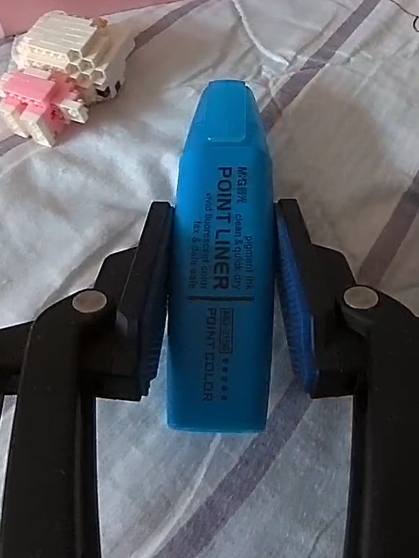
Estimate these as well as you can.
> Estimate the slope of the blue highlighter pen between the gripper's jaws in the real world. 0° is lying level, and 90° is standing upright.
7 degrees.
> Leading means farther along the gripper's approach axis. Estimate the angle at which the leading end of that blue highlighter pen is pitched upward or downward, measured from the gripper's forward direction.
Up by 36 degrees.
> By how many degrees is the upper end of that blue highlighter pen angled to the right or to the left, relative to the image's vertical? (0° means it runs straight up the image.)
Right by 2 degrees.
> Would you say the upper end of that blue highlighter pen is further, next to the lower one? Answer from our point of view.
Yes.
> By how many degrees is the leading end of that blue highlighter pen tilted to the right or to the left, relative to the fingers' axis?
Right by 3 degrees.
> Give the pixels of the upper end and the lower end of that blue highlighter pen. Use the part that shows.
[228, 79] and [216, 434]
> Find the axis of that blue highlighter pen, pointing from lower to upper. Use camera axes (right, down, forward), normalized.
x=0.04, y=-0.96, z=0.27
